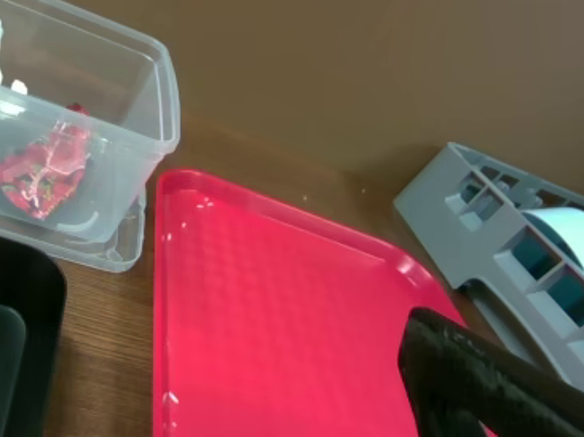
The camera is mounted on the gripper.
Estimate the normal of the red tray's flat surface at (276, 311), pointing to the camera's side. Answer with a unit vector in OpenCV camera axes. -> [0.51, -0.73, -0.45]
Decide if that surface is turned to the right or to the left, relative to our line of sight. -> to the right
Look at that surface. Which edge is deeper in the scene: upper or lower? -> the upper edge
